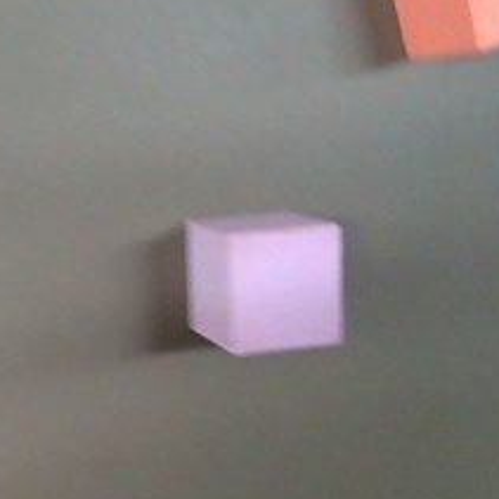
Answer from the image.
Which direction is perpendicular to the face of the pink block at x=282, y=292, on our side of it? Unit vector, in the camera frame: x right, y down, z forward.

(0.38, 0.20, -0.90)

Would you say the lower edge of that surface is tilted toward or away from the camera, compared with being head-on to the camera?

Away

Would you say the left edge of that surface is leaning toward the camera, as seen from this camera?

Yep

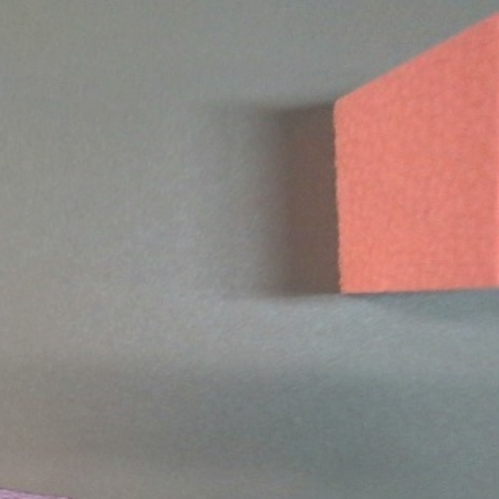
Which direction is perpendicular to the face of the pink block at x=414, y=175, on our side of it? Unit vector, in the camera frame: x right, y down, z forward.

(-0.90, 0.07, -0.42)

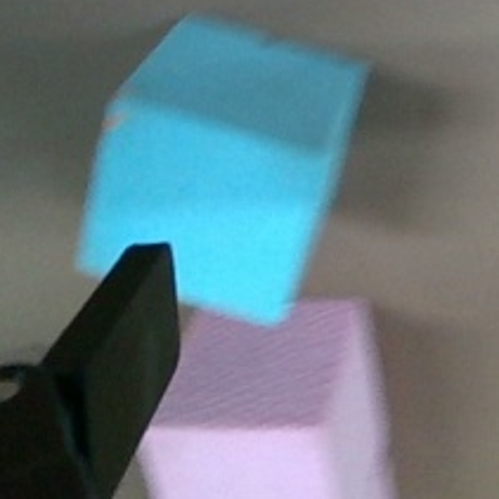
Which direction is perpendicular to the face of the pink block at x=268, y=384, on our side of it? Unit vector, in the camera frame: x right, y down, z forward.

(-0.09, -0.84, -0.54)

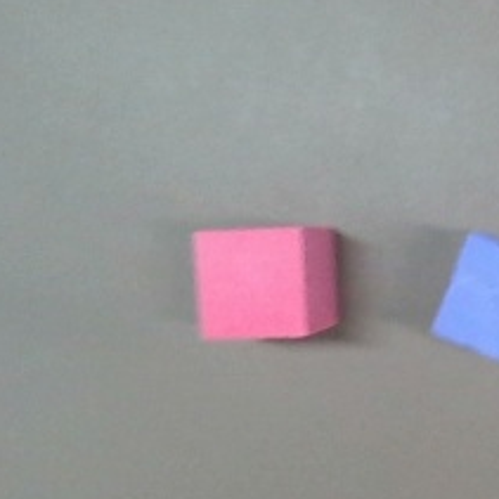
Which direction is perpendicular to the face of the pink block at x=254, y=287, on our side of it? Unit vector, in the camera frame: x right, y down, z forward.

(-0.37, 0.01, -0.93)

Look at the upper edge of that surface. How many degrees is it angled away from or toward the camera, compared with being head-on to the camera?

Toward by 3°

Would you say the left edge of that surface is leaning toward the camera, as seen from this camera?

Nope

